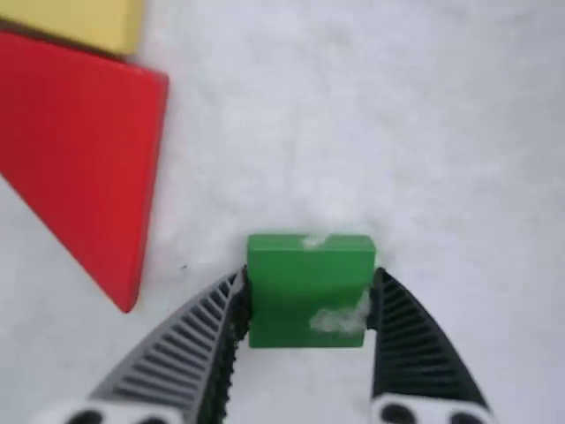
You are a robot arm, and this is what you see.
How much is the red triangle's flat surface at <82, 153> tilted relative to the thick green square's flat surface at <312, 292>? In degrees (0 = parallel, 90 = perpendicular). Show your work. Normal (right, down, forward): [-0.01, 0.40, -0.92]
Other normal: [-0.03, 0.42, -0.90]
Result: 2 degrees
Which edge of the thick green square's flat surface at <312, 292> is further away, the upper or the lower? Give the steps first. Normal (right, down, forward): [-0.03, 0.42, -0.90]
Result: lower
